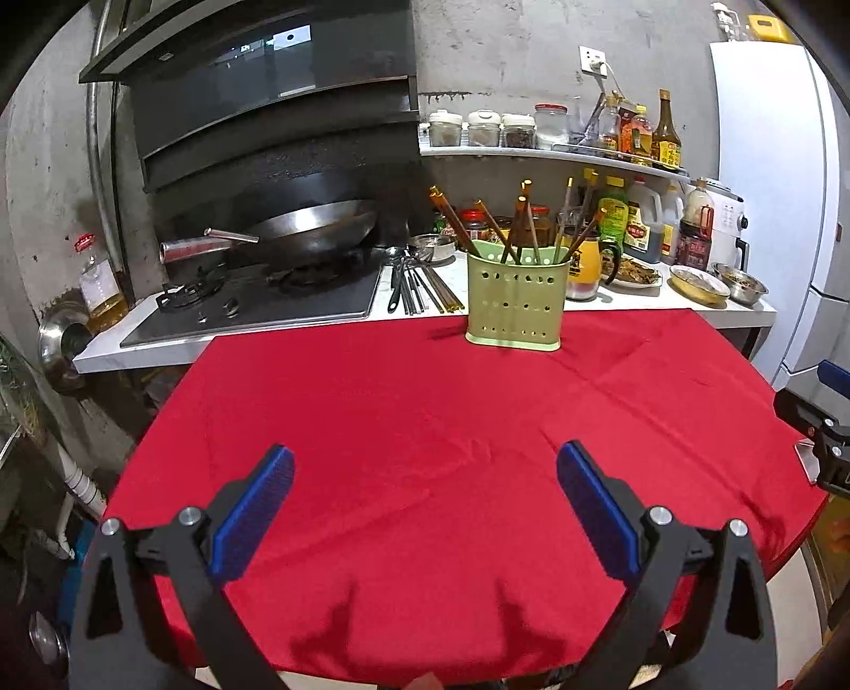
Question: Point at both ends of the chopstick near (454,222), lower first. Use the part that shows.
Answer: (477,258) and (430,187)

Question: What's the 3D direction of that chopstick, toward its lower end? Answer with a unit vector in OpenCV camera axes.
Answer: x=0.49, y=0.44, z=0.75

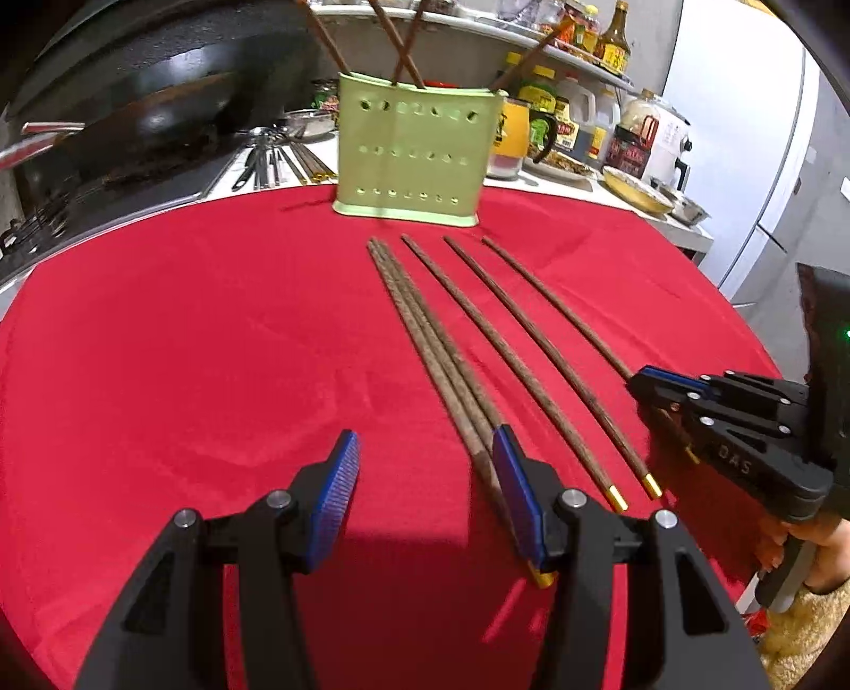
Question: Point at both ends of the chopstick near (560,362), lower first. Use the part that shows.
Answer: (658,498) and (445,236)

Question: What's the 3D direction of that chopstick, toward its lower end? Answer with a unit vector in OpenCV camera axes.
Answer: x=0.44, y=0.70, z=-0.56

